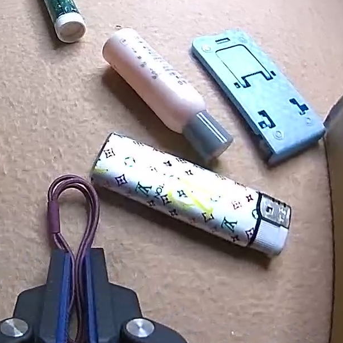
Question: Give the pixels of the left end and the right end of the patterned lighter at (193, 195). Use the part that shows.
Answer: (97, 154) and (288, 237)

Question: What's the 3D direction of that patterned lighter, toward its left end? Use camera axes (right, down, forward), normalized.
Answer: [-0.92, -0.39, 0.02]

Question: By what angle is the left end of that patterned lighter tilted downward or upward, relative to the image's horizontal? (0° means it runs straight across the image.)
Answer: 24 degrees upward

